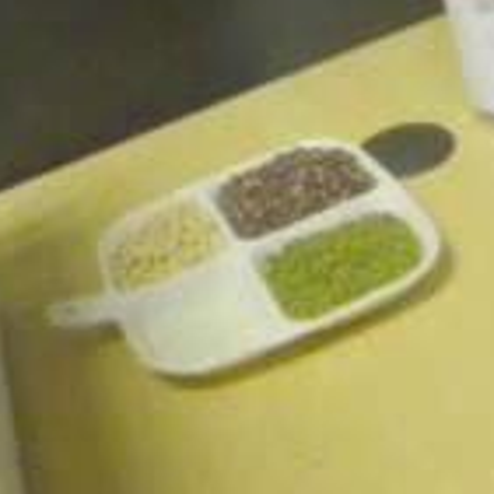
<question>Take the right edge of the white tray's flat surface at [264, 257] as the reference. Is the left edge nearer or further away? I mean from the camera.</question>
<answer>Further away</answer>
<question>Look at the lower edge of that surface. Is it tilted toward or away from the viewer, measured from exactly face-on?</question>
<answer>Toward</answer>
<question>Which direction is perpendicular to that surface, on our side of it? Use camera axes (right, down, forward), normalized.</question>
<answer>(-0.29, -0.74, -0.61)</answer>
